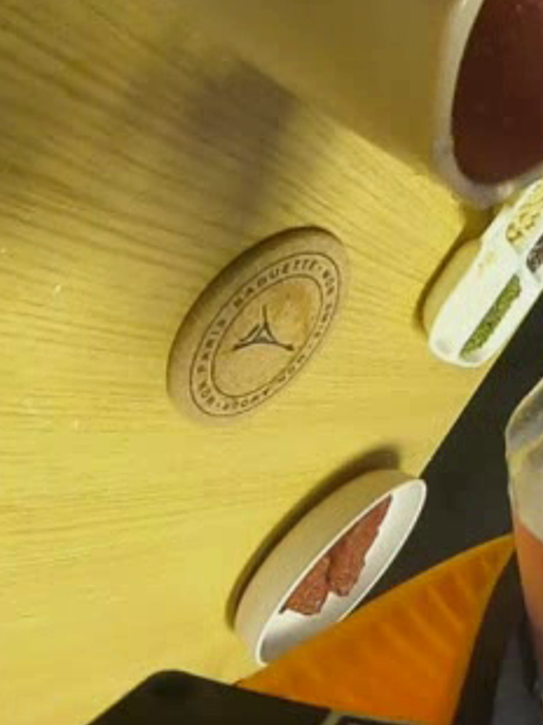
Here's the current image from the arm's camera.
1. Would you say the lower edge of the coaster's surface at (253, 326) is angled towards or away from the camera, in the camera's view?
Away from the camera
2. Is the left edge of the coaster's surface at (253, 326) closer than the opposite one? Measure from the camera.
Yes
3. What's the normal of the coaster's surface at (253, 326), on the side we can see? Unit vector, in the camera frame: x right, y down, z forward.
x=0.69, y=0.49, z=-0.53
